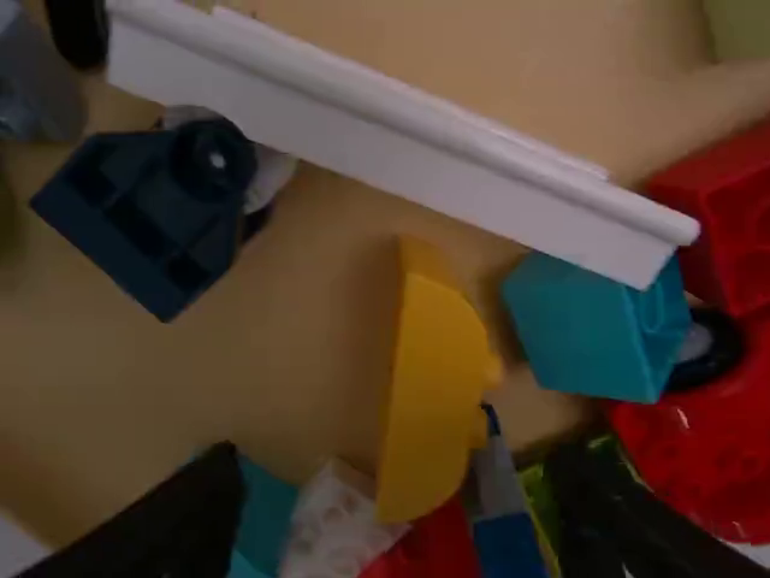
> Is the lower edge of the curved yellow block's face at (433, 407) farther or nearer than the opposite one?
Farther
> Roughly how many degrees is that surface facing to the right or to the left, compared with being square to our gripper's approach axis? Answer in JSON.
{"direction": "right", "degrees": 1}
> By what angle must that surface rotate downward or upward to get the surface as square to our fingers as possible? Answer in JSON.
{"turn": "down", "degrees": 5}
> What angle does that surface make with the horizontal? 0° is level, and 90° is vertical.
0 degrees
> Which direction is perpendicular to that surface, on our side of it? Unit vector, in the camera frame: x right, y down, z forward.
[-0.01, 0.35, -0.94]
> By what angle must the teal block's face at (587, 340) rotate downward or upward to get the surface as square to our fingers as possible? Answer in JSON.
{"turn": "up", "degrees": 12}
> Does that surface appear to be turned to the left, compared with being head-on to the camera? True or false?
True
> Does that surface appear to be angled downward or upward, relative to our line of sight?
Down
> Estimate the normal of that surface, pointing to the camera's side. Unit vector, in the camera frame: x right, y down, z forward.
[-0.65, 0.47, -0.60]
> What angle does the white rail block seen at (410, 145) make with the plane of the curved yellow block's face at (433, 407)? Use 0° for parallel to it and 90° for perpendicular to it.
0 degrees
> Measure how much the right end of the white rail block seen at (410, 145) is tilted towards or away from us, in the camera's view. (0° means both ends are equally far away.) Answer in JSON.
{"direction": "away", "degrees": 5}
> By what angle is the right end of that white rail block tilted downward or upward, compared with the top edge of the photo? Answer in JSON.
{"direction": "down", "degrees": 23}
